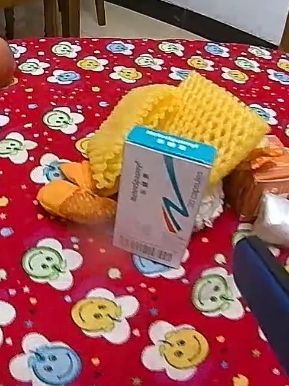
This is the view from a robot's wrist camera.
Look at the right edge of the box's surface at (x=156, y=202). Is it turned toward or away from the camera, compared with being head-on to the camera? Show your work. Normal (right, down, forward): x=-0.32, y=0.61, z=-0.73
Result: Toward the camera.
